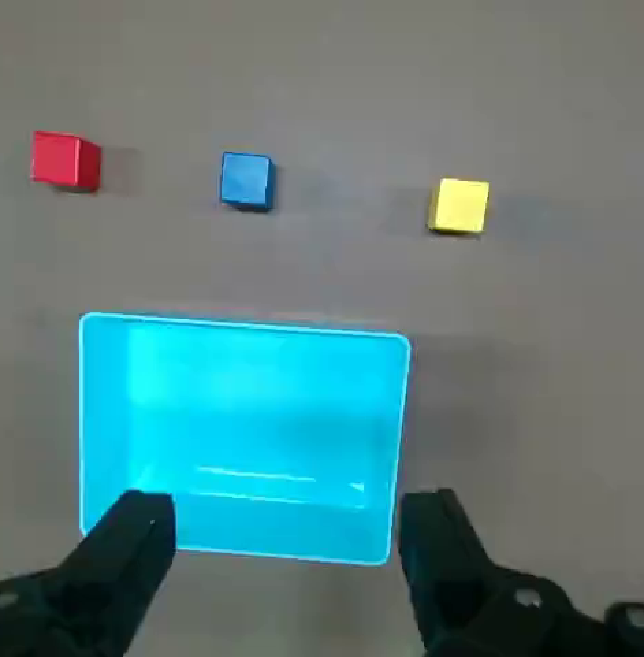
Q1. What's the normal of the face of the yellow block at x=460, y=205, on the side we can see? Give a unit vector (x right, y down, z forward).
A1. (-0.06, 0.15, -0.99)

